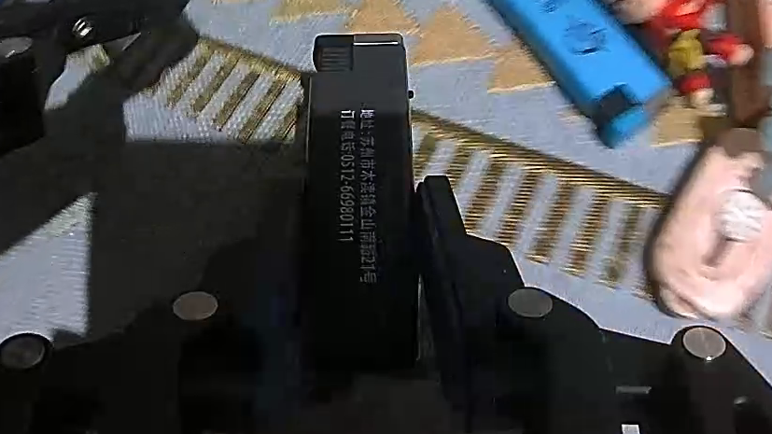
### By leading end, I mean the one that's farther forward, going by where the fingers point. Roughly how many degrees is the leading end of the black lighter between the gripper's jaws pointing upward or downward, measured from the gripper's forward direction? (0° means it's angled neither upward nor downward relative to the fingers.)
37° upward

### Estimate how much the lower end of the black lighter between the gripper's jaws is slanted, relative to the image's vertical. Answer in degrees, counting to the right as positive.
0

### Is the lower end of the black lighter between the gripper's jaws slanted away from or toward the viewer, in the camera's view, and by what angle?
25° toward the viewer

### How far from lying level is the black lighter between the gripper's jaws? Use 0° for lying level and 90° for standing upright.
2°

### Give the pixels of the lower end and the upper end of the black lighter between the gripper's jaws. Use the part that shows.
(360, 375) and (358, 33)

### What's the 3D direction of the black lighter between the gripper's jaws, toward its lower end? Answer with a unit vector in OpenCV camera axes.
(0.03, 0.93, -0.36)

